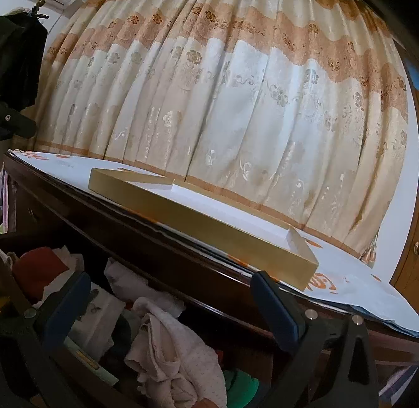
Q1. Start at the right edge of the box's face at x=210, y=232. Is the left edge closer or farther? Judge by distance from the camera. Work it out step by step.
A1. Normal (right, down, forward): (-0.28, -0.03, -0.96)
Result: farther

